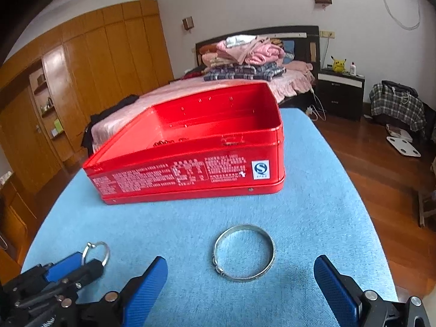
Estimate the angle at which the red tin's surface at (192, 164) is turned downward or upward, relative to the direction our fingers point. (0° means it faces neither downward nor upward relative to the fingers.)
32 degrees down.
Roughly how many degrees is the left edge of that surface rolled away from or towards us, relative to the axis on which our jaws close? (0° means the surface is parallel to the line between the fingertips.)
4 degrees away.
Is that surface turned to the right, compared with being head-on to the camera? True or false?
False.
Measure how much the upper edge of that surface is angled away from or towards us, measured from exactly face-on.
36 degrees towards.
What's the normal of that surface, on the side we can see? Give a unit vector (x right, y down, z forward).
(-0.15, 0.56, -0.81)
